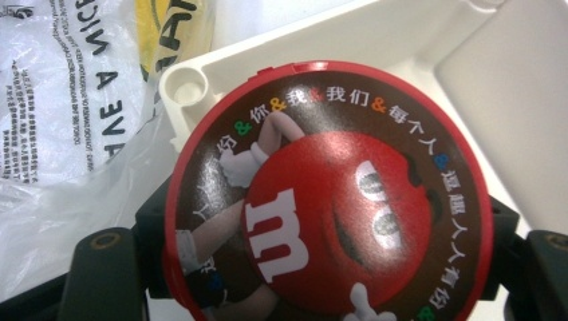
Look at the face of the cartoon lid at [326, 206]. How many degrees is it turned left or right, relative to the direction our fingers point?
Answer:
1 degree right
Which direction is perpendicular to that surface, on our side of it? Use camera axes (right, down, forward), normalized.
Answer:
(0.02, -0.10, -0.99)
